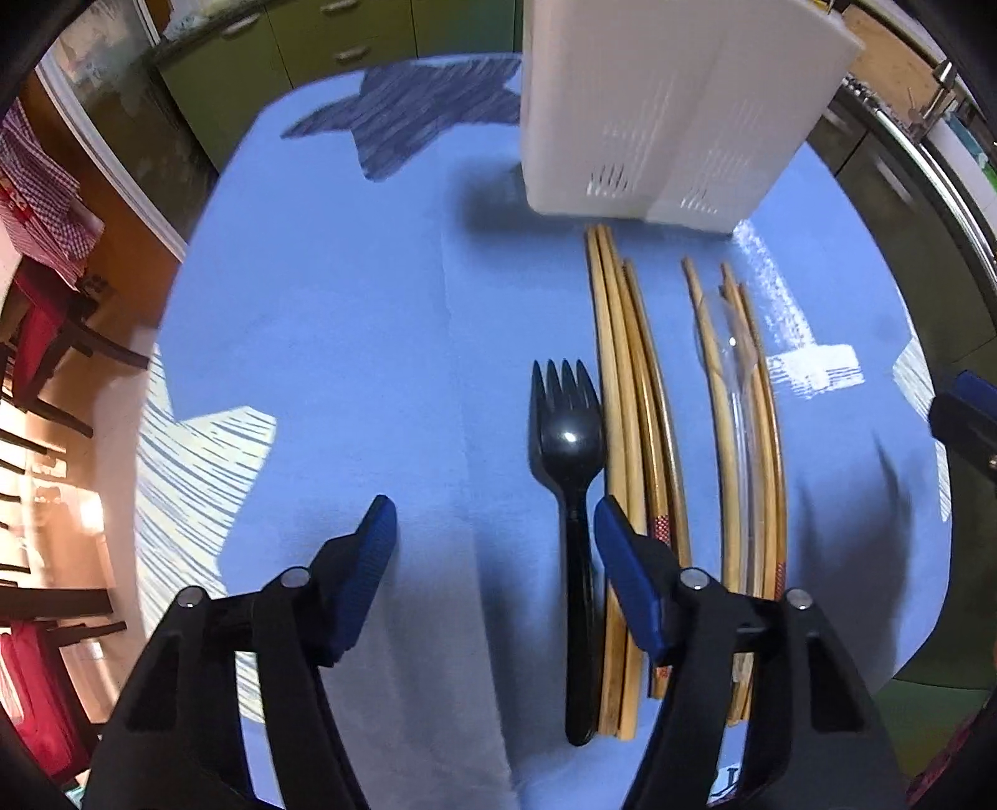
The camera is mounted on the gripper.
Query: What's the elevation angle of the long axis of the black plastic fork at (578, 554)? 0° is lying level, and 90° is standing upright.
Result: 1°
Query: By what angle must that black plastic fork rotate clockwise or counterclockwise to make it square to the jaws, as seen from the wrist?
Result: Turn it 3° clockwise
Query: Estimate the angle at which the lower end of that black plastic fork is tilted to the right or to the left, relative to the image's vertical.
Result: 3° to the right
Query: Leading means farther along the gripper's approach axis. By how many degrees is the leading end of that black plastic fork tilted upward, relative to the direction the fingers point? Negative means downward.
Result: 58
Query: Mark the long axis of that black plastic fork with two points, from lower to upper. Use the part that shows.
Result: (580, 745) and (562, 359)
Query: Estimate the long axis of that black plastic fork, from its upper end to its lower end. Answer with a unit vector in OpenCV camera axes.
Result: [0.04, 0.95, -0.30]
